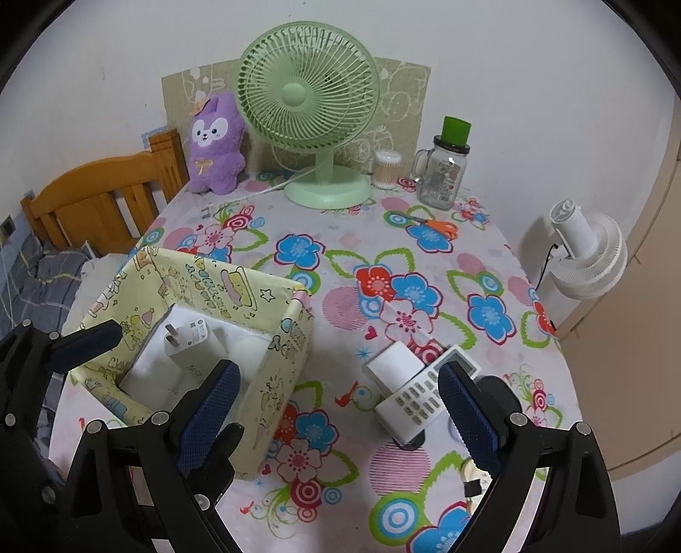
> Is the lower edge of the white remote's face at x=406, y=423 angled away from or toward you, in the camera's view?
Toward
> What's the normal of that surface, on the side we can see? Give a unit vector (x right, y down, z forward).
(0.04, -0.75, -0.66)
